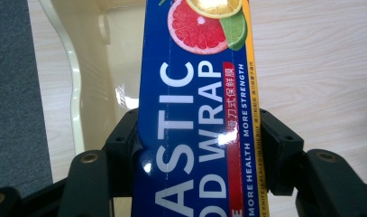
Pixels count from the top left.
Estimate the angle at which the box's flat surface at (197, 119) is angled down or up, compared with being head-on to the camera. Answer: Up by 12 deg
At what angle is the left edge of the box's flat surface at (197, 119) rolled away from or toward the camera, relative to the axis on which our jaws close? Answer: Toward the camera by 1 deg
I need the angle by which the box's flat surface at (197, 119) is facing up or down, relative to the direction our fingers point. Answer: Up by 33 deg
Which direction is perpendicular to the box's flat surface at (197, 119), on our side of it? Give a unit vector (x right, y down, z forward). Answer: [0.04, -0.26, -0.96]
